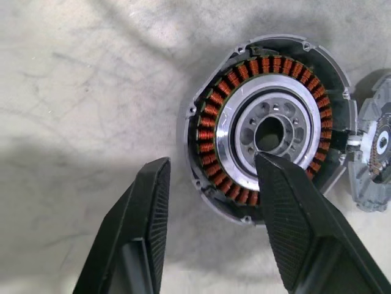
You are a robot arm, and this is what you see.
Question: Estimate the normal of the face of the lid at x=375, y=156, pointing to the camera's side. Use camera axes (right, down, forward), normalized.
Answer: [0.35, 0.25, -0.90]

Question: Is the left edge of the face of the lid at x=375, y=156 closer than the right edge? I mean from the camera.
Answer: Yes

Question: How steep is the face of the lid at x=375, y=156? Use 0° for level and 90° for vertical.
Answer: 9°

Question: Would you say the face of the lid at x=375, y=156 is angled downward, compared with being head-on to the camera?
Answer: Yes

